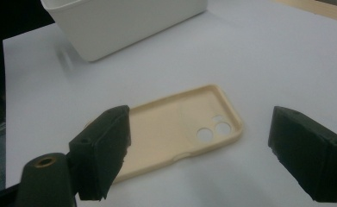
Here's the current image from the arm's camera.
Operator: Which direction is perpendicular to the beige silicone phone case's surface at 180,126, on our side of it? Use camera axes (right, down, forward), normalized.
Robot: x=-0.18, y=-0.63, z=-0.75
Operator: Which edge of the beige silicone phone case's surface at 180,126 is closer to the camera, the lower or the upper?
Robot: Lower
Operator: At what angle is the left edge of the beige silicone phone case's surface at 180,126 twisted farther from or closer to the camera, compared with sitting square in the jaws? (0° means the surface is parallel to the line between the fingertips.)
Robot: Farther by 8 deg
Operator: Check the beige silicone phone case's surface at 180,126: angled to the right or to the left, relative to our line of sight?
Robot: Left
